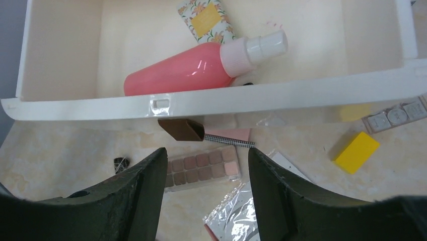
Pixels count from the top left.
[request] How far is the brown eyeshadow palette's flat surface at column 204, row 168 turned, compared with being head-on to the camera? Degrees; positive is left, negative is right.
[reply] 17
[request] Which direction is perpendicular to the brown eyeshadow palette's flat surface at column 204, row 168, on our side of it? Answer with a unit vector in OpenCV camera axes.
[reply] (-0.26, -0.17, -0.95)
